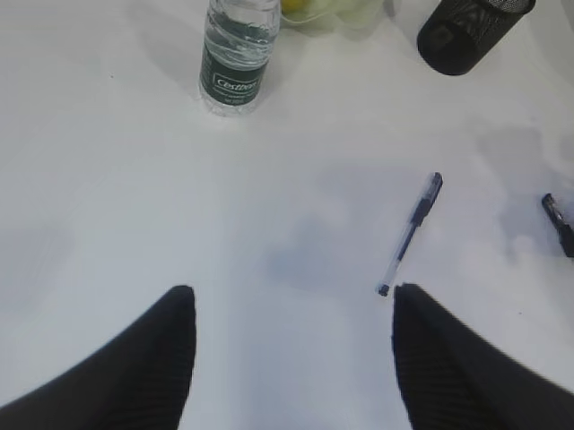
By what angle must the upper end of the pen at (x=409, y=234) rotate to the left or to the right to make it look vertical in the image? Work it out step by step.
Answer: Ends: upper (x=440, y=173); lower (x=379, y=294)
Result: Turn it to the left by 27 degrees
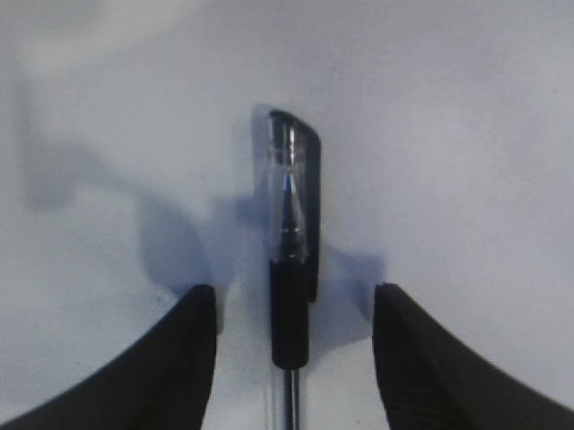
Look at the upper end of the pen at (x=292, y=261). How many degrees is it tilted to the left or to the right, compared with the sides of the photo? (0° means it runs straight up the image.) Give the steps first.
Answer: Ends: upper (x=297, y=110); lower (x=287, y=429)
Result: To the right by 2 degrees
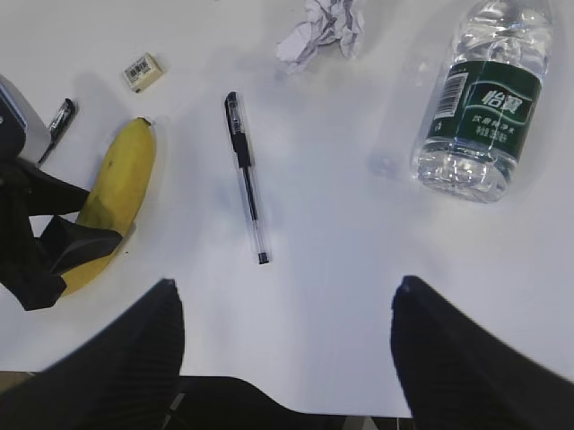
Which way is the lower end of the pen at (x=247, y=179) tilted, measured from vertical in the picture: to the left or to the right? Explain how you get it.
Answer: Ends: lower (x=264, y=264); upper (x=230, y=92)
Result: To the right
